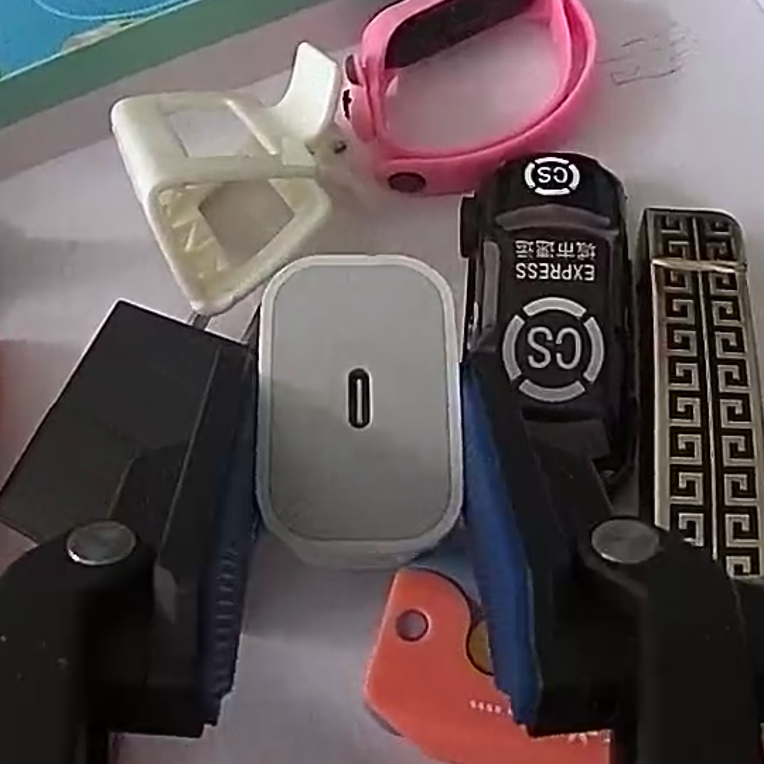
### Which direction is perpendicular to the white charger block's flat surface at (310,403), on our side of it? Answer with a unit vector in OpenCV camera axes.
x=0.04, y=-0.22, z=-0.97

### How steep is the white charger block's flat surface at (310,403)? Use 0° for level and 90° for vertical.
10°.

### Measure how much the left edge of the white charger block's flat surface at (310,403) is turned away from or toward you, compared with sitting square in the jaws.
0°.

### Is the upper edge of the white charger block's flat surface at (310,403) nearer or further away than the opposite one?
Further away.

